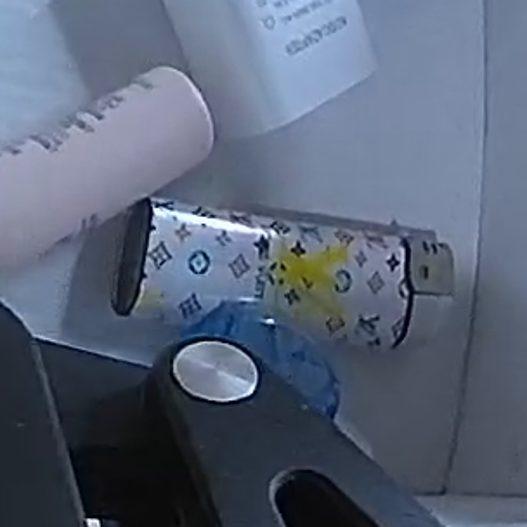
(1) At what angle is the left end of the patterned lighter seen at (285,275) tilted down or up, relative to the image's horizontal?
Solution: 10° up
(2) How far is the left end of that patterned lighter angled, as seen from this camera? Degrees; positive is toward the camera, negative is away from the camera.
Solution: 36
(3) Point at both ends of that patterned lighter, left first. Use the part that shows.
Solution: (118,242) and (452,301)
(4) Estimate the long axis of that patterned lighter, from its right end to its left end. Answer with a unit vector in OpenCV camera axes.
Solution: [-0.81, -0.18, -0.55]
